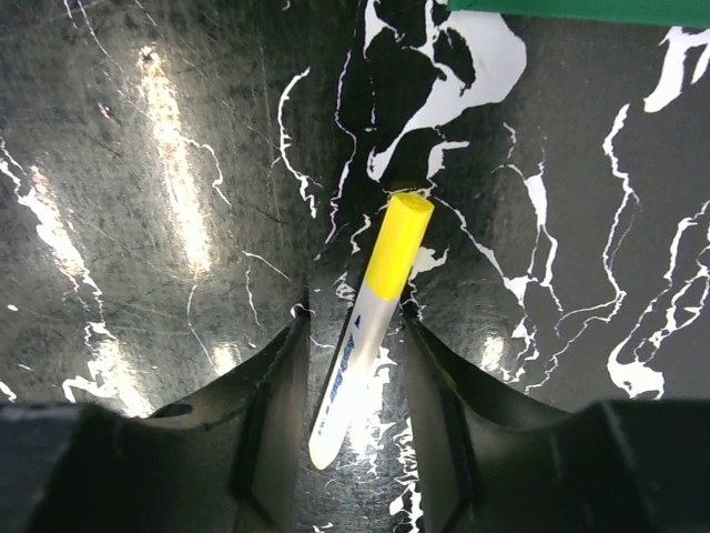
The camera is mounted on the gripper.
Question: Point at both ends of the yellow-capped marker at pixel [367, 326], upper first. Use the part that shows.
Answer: [414, 194] and [316, 467]

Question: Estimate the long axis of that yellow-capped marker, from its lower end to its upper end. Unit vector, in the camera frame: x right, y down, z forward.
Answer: [0.26, -0.82, -0.52]

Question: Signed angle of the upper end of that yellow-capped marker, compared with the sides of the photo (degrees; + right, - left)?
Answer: 20

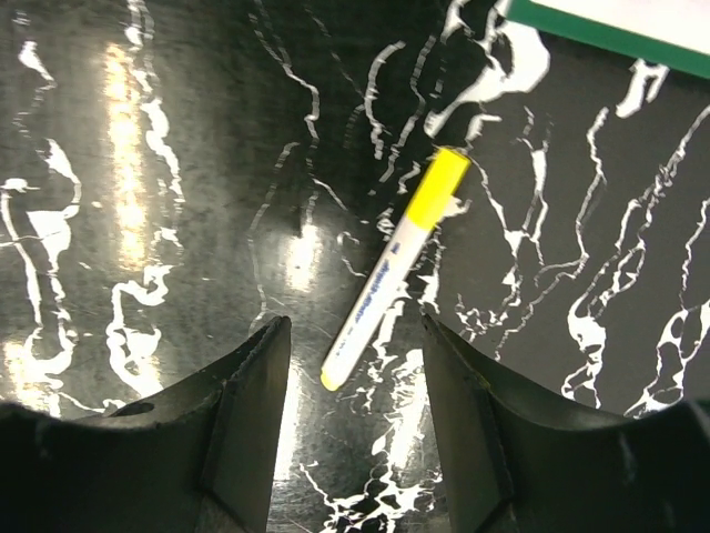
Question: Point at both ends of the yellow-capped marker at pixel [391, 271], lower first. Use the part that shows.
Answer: [325, 387] and [457, 152]

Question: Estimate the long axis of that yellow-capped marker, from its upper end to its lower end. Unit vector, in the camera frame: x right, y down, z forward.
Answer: [-0.41, 0.81, 0.42]

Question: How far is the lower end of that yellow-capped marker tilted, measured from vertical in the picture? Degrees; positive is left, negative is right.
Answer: 29

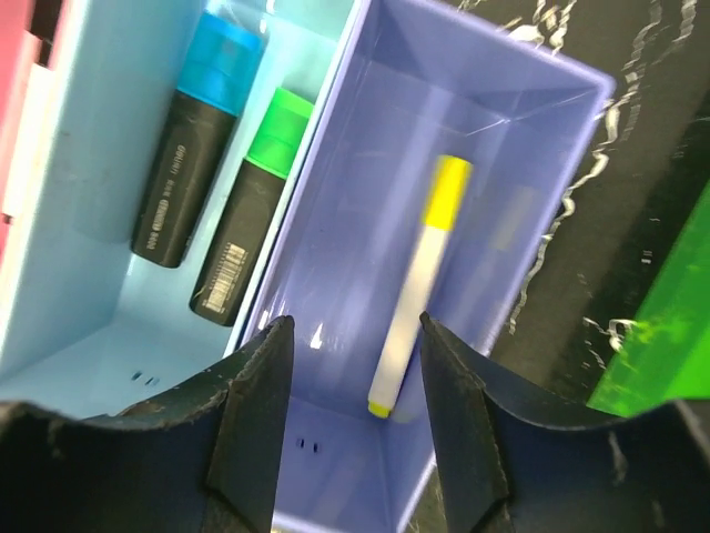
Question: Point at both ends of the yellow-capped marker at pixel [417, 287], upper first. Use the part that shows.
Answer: [459, 158] and [375, 415]

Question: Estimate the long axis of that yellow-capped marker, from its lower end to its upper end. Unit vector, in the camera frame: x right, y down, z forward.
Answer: [0.28, -0.94, -0.18]

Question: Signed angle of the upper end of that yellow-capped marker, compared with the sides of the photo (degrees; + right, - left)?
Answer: 18

